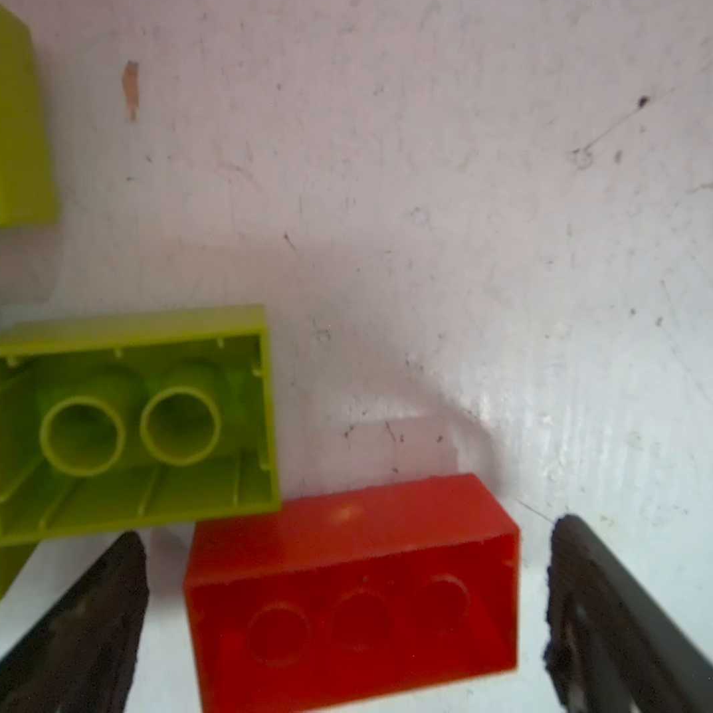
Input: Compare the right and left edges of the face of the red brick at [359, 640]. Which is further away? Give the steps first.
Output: Normal (right, down, forward): [0.17, 0.18, -0.97]
Result: Right
